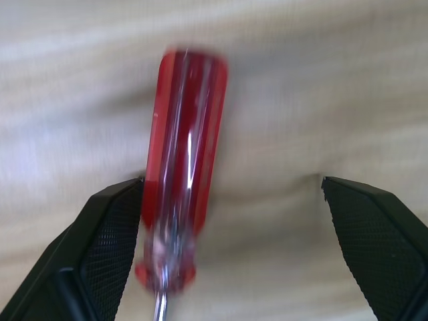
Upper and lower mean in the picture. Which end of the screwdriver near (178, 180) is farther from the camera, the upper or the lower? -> Lower
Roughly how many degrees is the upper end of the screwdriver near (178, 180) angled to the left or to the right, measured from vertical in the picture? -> 8 degrees right
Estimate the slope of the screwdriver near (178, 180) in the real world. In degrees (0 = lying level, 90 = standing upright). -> 2 degrees
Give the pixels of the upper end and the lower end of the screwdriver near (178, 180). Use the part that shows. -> (196, 50) and (158, 320)
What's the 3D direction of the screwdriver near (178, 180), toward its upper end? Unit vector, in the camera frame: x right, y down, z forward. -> x=0.16, y=-0.98, z=-0.16
